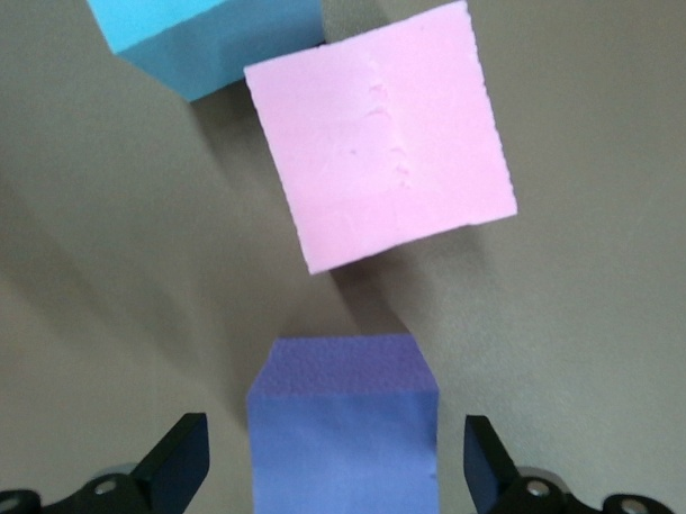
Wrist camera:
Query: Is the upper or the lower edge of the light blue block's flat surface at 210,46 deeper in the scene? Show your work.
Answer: Normal (right, down, forward): (0.40, 0.91, 0.11)
Result: lower
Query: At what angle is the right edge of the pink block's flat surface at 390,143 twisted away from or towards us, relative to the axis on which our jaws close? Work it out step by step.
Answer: Normal (right, down, forward): (0.00, 0.12, -0.99)
Line between the fingertips: (1.00, -0.02, -0.05)
Result: away by 2°
